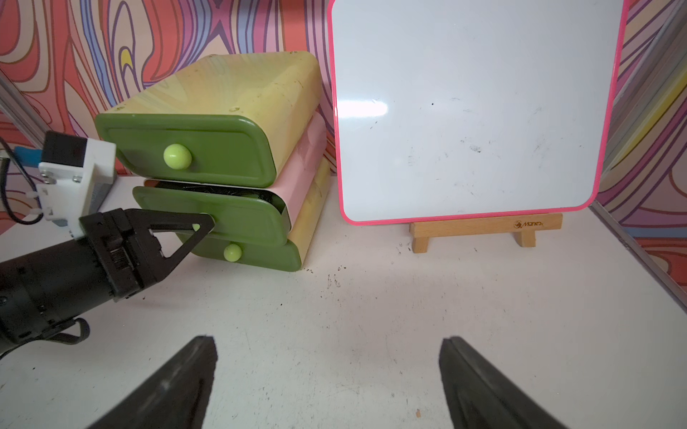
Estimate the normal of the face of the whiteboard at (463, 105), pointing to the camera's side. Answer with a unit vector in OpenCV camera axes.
x=0.01, y=0.24, z=-0.97
